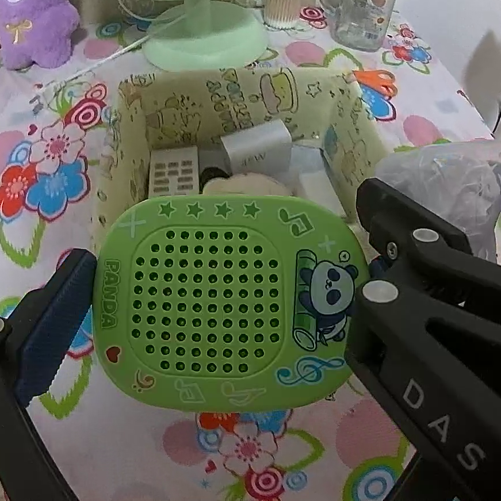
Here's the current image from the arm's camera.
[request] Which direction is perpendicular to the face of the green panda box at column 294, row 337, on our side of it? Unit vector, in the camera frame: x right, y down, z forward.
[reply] (0.03, -0.23, -0.97)
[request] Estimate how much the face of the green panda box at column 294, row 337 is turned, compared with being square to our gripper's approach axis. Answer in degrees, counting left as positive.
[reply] 3
